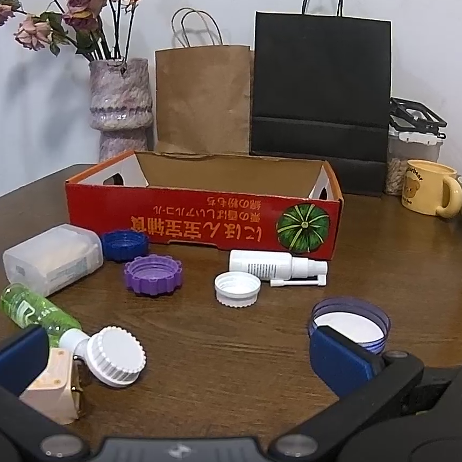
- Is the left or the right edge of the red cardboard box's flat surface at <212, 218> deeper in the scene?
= The left edge
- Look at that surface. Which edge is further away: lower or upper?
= The lower edge
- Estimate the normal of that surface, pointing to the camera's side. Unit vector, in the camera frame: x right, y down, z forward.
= (-0.15, 0.40, -0.90)
